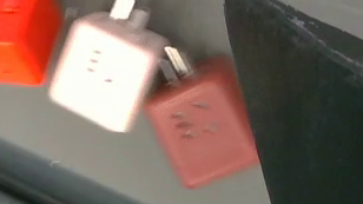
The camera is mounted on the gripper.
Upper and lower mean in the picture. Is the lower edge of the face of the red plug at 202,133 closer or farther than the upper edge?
Farther

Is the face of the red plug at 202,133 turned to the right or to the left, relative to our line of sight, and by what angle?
Left by 7°

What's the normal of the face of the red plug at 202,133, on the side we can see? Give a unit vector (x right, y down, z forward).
x=-0.15, y=0.26, z=-0.95

